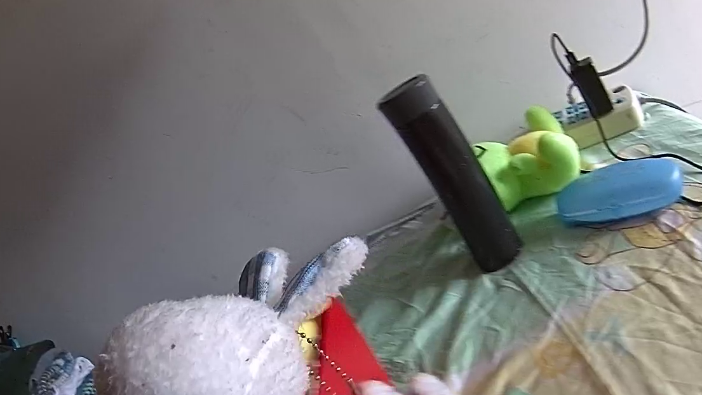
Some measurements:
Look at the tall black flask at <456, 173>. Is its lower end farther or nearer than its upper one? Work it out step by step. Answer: Ends: lower <505, 266>; upper <399, 85>
Axis, upper to lower (right, down, forward): [0.56, 0.80, 0.22]
Result: farther
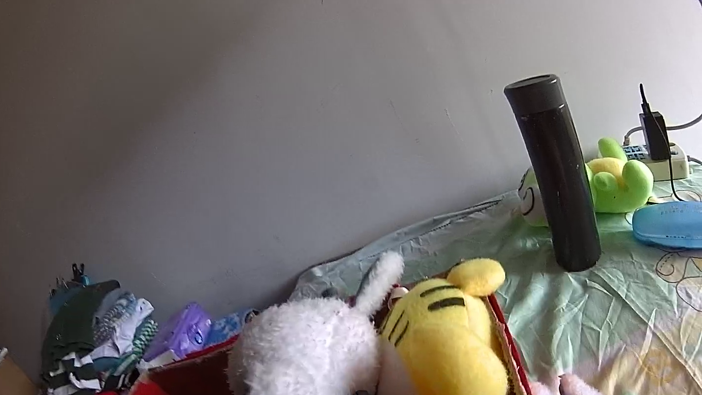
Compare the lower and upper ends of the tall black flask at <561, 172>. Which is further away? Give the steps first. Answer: Ends: upper <528, 78>; lower <581, 270>
Axis, lower to upper (right, down, forward): [-0.45, -0.87, -0.21]
Result: lower
